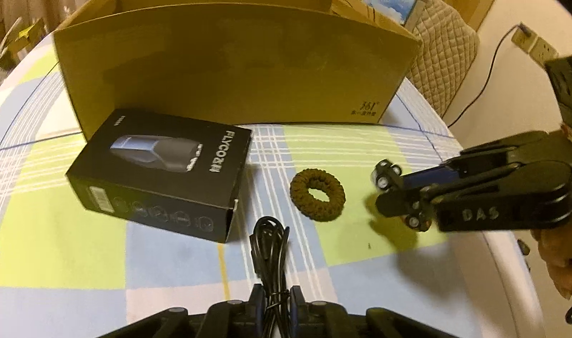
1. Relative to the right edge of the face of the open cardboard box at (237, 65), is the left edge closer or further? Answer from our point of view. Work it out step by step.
Normal (right, down, forward): (0.30, 0.77, -0.56)
Result: Closer
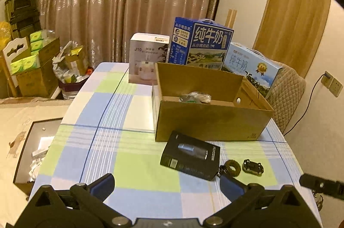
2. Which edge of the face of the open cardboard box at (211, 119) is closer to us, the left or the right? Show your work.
Normal (right, down, forward): (0.14, 0.65, -0.74)
Result: Left
